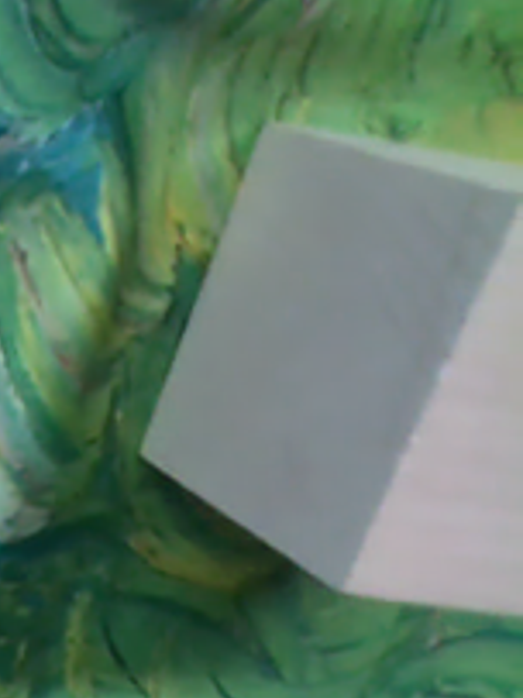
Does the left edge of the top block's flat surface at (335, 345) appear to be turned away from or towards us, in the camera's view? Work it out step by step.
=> Normal (right, down, forward): [-0.79, -0.16, -0.59]
Result: Away from us.
